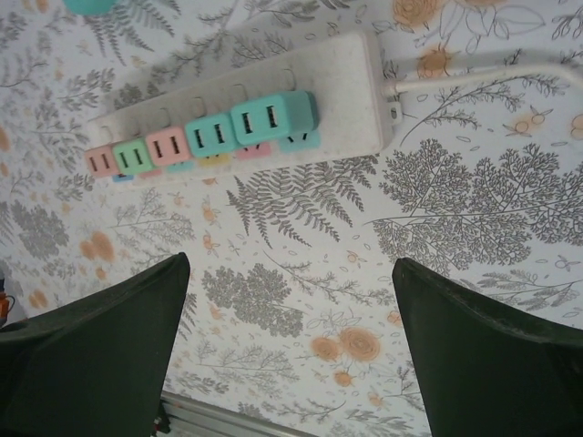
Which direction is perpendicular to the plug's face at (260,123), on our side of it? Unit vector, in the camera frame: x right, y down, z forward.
[-0.42, 0.34, -0.84]
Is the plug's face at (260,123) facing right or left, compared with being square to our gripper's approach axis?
left
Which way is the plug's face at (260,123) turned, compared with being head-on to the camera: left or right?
left
